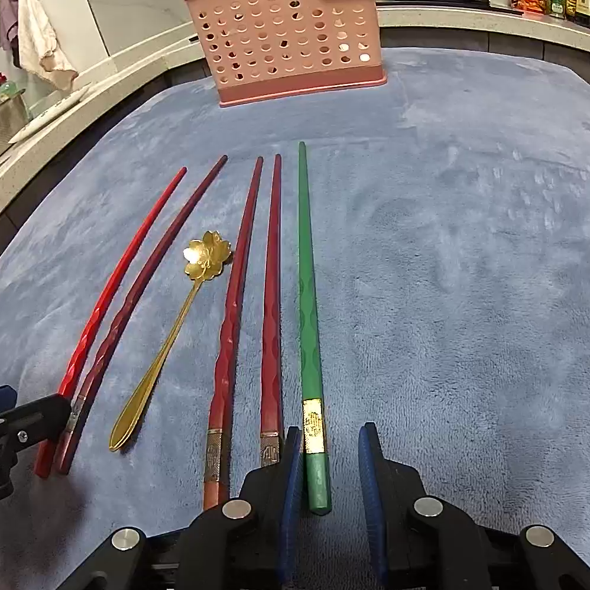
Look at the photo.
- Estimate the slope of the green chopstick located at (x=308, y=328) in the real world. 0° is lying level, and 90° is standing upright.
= 1 degree
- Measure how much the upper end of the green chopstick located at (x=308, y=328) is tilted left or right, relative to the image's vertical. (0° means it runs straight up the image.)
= 3 degrees left
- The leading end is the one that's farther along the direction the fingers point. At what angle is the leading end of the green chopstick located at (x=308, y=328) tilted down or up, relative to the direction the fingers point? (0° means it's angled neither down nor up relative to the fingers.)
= 42 degrees up
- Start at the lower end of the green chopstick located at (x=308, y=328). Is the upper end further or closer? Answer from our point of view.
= further
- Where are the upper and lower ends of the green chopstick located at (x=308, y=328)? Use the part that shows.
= (x=302, y=142) and (x=320, y=514)
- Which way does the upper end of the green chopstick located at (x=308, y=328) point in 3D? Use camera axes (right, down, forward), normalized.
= x=-0.01, y=-0.75, z=0.67
